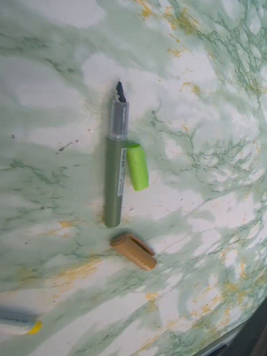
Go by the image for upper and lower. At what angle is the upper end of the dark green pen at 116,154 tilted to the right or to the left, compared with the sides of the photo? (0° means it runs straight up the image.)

4 deg to the right

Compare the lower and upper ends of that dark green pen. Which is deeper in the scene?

The lower end

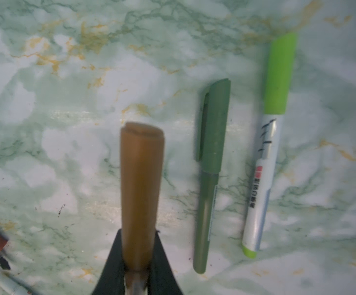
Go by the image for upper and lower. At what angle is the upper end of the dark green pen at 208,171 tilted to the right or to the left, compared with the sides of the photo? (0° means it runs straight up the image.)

5 deg to the right

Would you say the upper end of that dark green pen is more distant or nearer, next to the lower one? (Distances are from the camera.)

Nearer

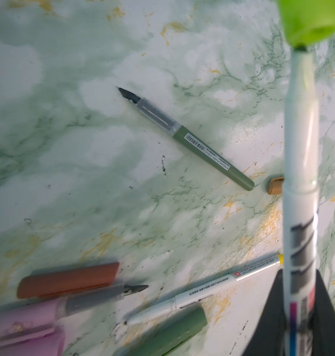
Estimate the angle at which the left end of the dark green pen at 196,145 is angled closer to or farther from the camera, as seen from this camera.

1 deg closer to the camera

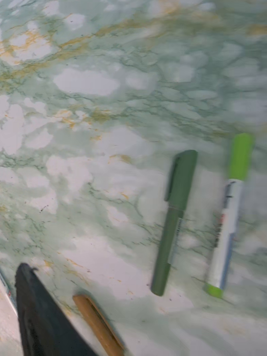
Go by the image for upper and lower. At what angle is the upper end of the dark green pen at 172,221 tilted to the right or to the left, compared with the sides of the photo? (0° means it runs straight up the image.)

11 deg to the right

